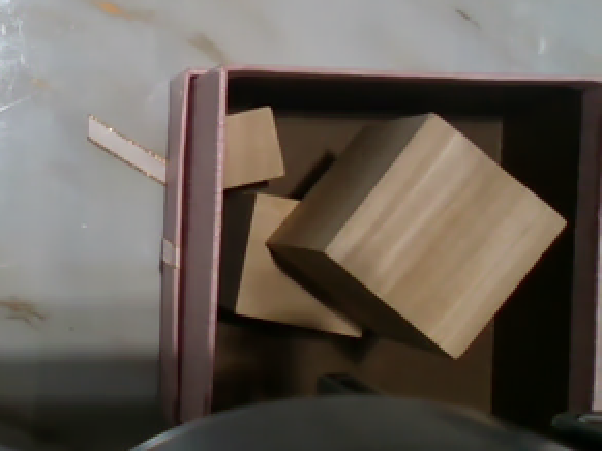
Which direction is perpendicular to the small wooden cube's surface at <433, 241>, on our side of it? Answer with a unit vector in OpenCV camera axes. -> (0.31, 0.00, -0.95)
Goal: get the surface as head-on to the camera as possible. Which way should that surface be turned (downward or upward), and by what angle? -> Turn it upward by 1°.
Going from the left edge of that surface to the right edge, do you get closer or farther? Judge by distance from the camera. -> Farther.
